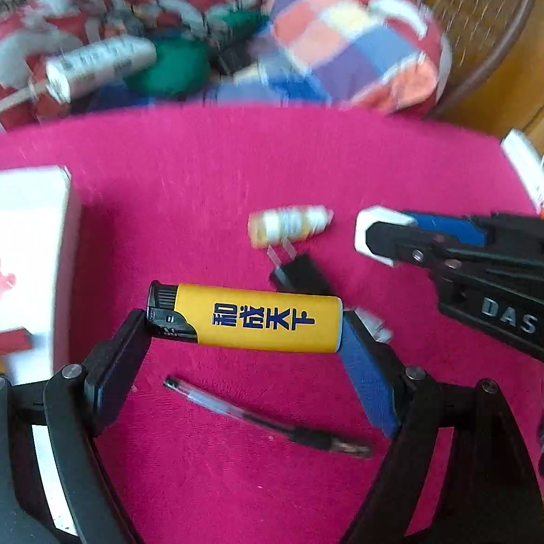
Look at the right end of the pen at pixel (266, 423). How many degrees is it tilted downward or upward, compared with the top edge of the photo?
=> 19 deg down.
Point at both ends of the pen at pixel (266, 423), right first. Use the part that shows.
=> (373, 451) and (164, 380)
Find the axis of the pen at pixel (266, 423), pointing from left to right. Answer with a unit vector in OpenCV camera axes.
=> x=0.92, y=0.40, z=0.04
